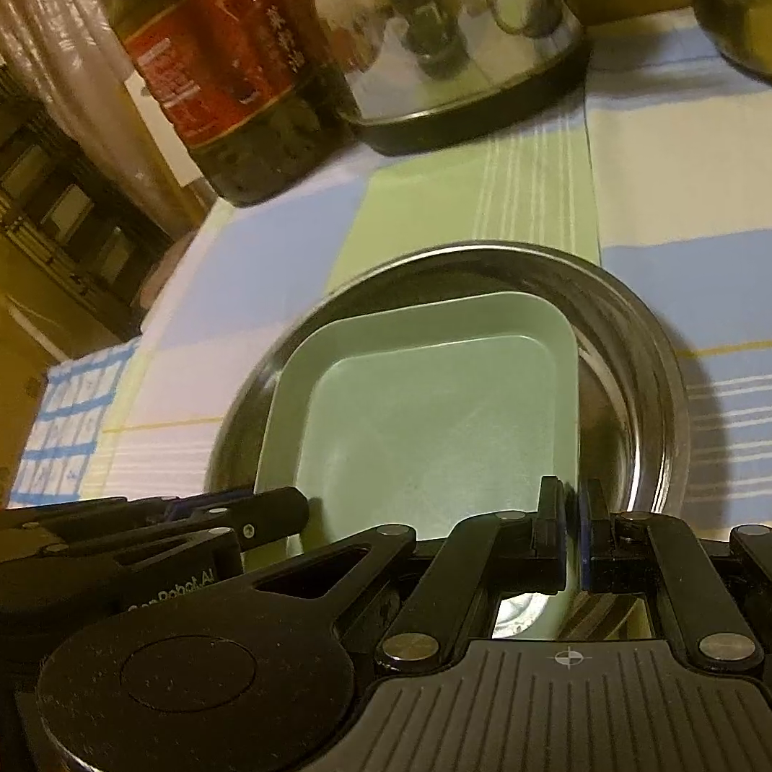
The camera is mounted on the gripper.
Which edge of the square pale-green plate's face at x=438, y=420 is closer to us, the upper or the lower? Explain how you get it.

Normal (right, down, forward): x=-0.52, y=-0.43, z=-0.74
Result: Lower

